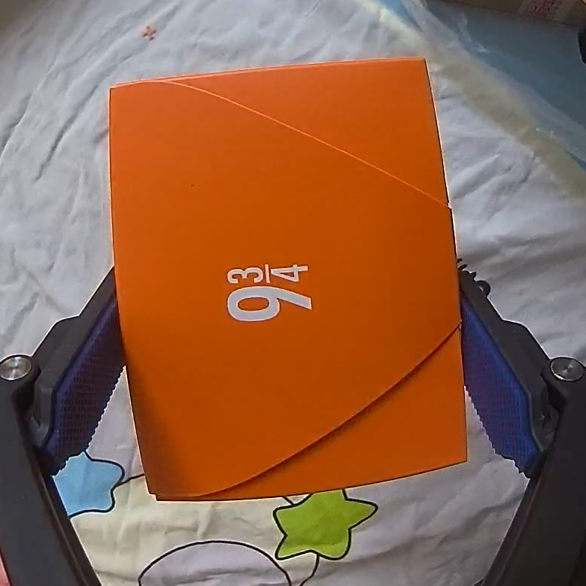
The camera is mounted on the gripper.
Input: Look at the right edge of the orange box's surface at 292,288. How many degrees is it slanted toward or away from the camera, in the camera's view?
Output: 2 degrees away from the camera.
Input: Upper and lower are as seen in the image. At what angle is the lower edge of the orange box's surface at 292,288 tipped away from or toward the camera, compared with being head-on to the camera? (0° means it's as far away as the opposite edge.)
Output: 5 degrees away from the camera.
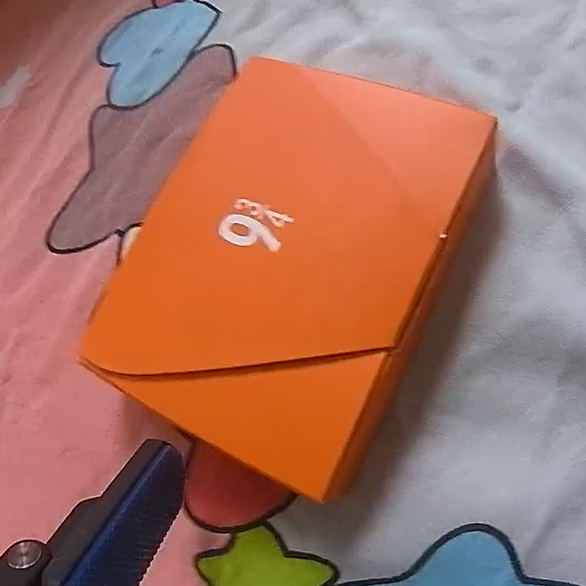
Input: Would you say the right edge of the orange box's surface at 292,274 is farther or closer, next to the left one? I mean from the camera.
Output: Closer.
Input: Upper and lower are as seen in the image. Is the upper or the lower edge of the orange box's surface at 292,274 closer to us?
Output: The lower edge.
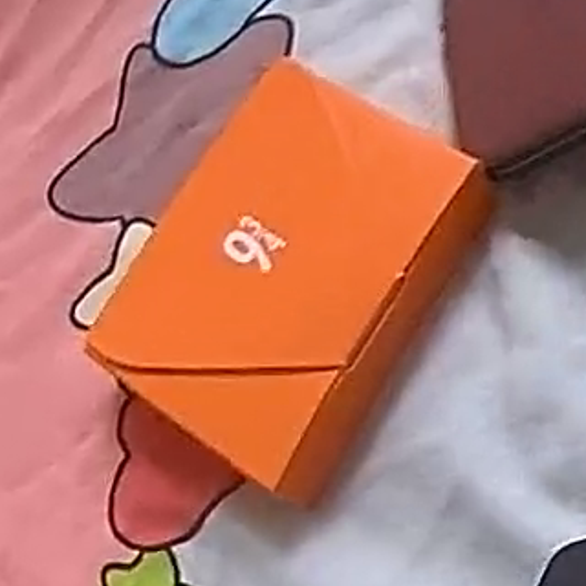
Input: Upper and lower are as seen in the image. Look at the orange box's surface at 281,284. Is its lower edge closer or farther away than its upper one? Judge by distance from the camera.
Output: Closer.
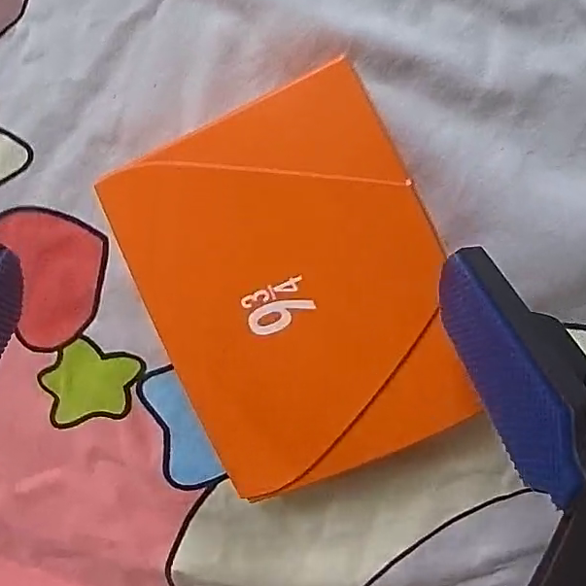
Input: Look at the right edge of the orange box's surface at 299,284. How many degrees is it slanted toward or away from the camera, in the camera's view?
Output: 6 degrees toward the camera.
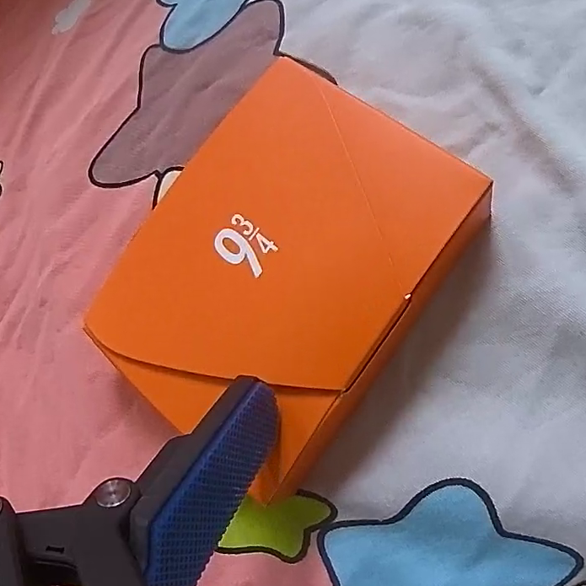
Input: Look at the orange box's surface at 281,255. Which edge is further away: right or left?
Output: The left edge.
